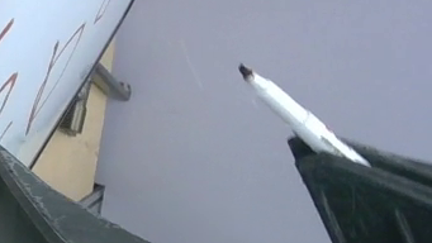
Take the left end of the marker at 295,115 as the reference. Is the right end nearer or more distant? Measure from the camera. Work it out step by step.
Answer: Ends: right 361,170; left 238,66
Axis, left to right (right, down, forward): [0.61, 0.57, 0.54]
Result: more distant
